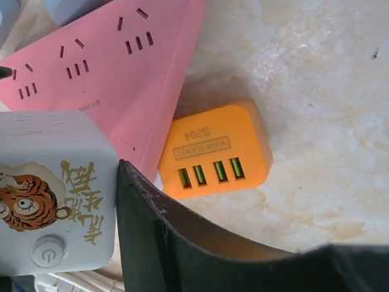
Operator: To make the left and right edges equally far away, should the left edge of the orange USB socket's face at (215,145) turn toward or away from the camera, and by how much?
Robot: turn it 11° toward the camera
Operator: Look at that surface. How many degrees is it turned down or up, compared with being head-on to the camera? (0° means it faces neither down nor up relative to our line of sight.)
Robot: 14° down
